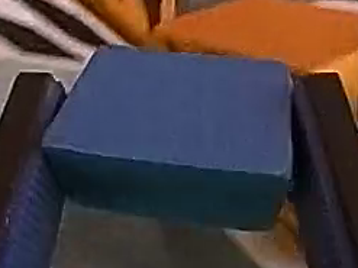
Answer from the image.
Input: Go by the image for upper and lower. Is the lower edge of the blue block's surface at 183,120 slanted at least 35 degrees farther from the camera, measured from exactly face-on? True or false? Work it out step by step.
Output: Normal (right, down, forward): (0.05, -0.81, -0.59)
Result: false
